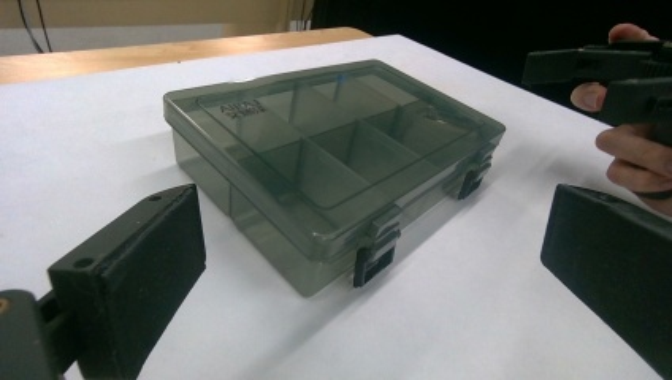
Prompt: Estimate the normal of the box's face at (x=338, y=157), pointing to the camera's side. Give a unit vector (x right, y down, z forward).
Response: x=0.20, y=-0.77, z=-0.61

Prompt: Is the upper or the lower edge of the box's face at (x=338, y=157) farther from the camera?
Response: Upper

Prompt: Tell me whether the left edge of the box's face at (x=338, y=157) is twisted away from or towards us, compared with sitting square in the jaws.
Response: Towards

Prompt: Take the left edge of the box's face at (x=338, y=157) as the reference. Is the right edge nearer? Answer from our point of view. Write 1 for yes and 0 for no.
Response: 0

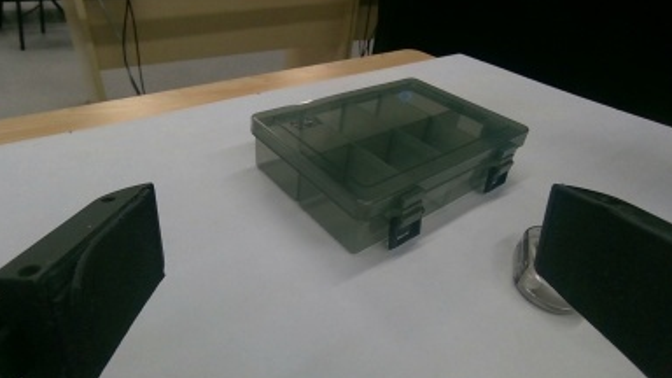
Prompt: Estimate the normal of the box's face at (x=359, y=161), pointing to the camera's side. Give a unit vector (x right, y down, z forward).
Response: x=0.12, y=-0.81, z=-0.57

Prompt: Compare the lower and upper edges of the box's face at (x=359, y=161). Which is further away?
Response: Upper

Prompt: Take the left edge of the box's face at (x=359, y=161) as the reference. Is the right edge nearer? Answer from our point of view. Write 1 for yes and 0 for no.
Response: 0

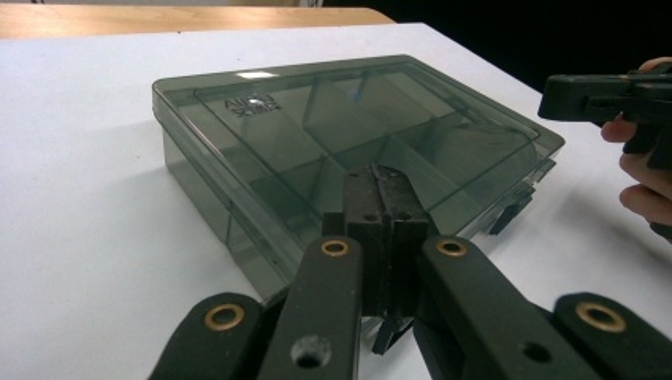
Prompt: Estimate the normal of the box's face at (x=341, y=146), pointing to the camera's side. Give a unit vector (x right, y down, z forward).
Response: x=0.29, y=-0.70, z=-0.65

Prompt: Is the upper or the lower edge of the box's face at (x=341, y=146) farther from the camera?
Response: Upper

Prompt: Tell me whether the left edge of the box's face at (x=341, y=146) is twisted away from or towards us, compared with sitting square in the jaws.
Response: Towards

